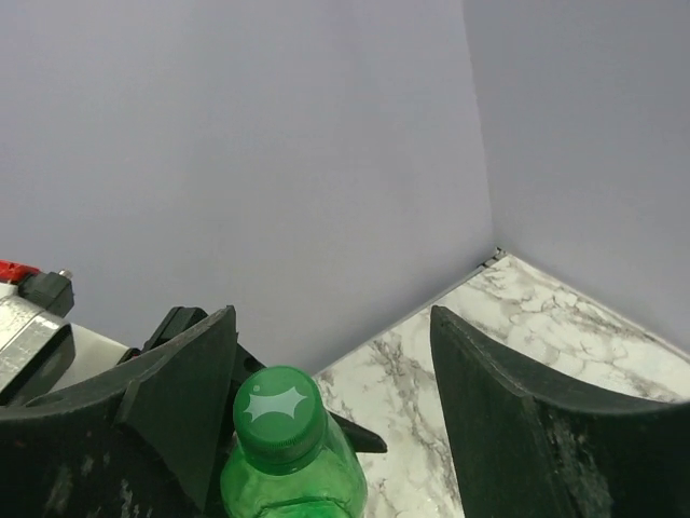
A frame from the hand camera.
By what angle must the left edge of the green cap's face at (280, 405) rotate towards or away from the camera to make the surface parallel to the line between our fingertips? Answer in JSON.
{"turn": "away", "degrees": 3}

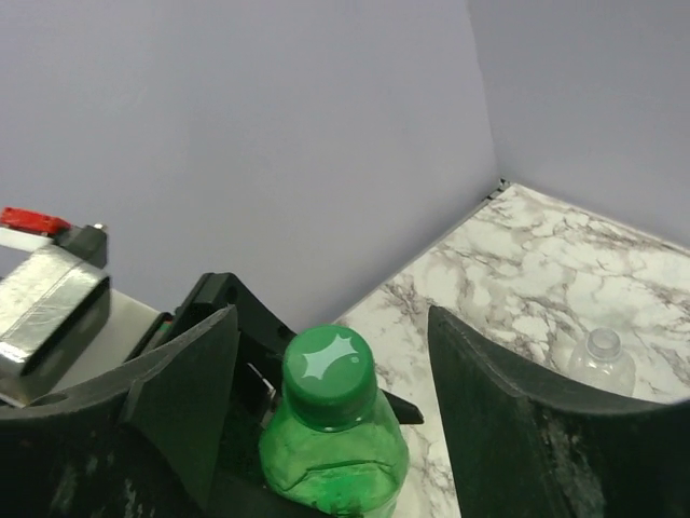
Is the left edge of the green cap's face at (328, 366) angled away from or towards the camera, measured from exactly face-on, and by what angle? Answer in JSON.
{"direction": "away", "degrees": 2}

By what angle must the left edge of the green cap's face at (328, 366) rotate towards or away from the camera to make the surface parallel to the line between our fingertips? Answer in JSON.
{"turn": "away", "degrees": 1}

